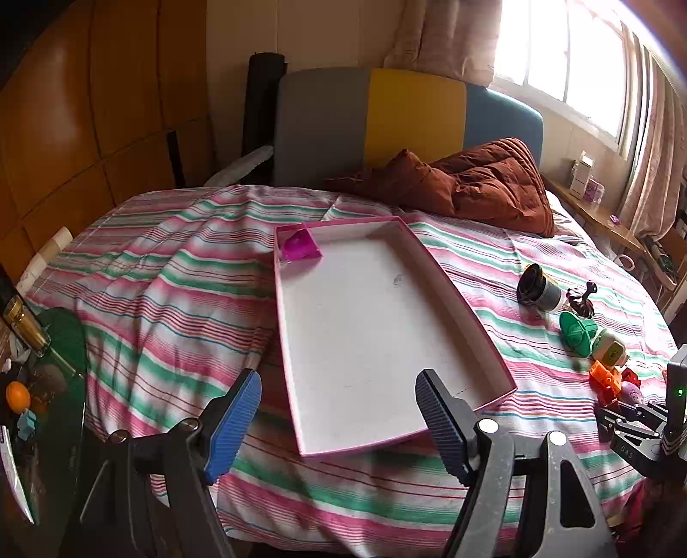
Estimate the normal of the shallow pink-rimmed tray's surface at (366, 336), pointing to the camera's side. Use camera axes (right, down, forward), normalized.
(0.02, -0.75, -0.66)
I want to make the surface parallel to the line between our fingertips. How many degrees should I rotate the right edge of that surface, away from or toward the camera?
0 degrees
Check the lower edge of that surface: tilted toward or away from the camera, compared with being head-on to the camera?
toward the camera
